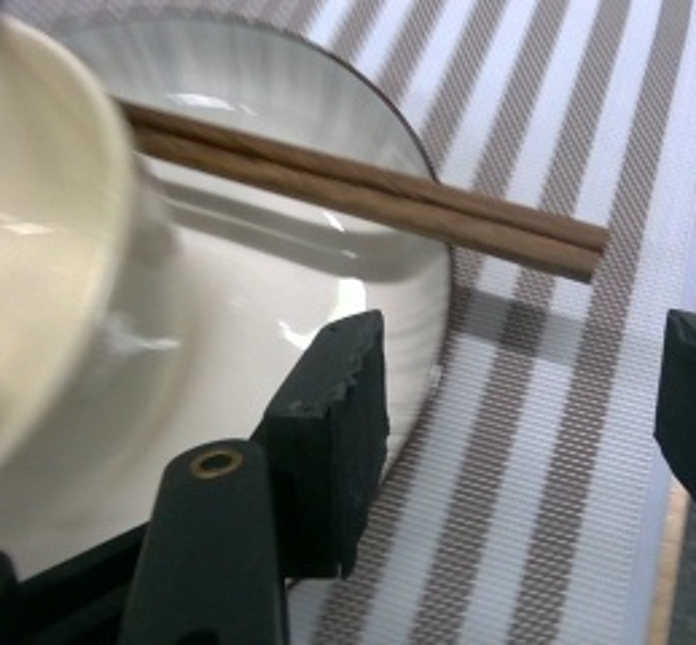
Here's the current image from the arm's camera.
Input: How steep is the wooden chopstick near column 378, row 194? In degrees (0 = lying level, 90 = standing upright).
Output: 2 deg
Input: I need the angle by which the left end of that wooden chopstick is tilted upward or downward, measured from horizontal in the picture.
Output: 15 deg upward
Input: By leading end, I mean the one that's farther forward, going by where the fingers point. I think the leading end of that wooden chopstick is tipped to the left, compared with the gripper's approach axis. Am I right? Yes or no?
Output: Yes
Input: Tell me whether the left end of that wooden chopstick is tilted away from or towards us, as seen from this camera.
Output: Away from us
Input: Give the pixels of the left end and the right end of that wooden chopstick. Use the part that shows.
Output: column 119, row 122 and column 601, row 255
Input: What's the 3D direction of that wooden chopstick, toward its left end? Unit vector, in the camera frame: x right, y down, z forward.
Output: [-0.89, -0.29, 0.36]
